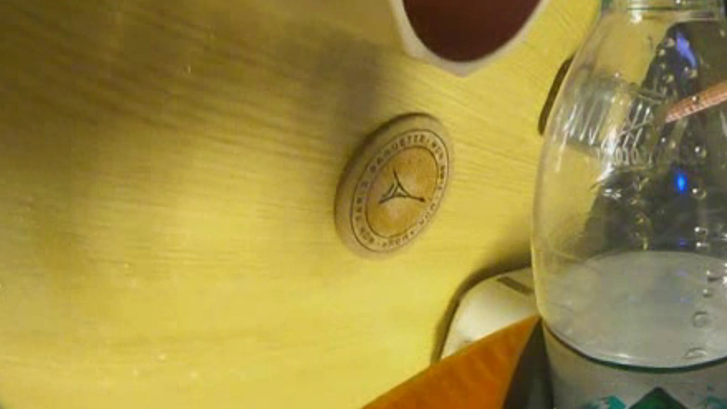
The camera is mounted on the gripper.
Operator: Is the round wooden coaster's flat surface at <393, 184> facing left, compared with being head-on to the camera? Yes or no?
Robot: no
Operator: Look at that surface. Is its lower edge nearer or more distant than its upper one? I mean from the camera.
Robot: more distant
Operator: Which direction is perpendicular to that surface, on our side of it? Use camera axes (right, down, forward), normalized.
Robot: x=0.70, y=0.35, z=-0.63
